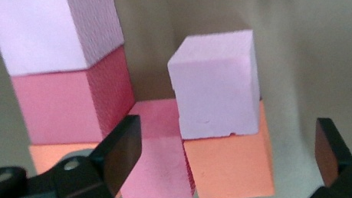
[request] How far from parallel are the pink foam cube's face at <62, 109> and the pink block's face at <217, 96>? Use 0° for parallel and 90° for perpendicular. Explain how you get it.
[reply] Normal (right, down, forward): (-0.24, 0.48, -0.84)
Other normal: (-0.26, 0.49, -0.83)
Result: 1 degree
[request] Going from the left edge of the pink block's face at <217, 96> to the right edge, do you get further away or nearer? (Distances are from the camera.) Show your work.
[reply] Normal (right, down, forward): (-0.26, 0.49, -0.83)
Result: nearer
